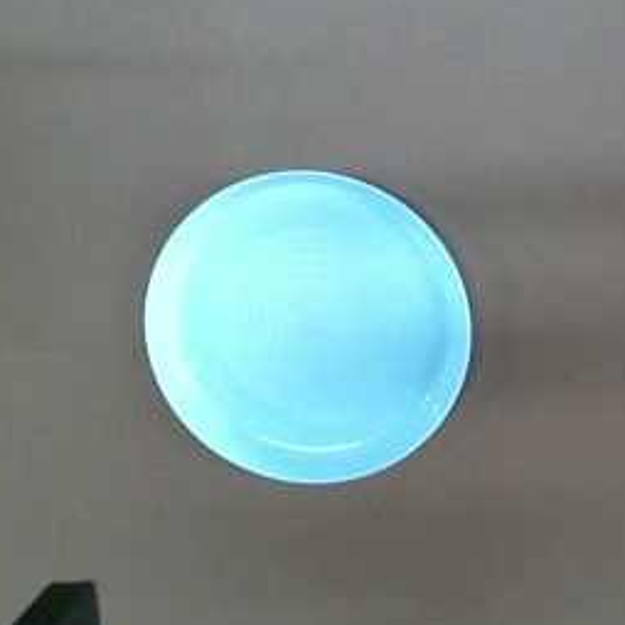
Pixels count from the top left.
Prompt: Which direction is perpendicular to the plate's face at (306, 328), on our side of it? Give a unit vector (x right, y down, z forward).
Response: [-0.17, 0.26, -0.95]

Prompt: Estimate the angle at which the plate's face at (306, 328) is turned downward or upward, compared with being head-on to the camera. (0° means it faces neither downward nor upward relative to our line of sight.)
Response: Down by 16 deg.

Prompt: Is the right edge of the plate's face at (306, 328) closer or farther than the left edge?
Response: Closer.

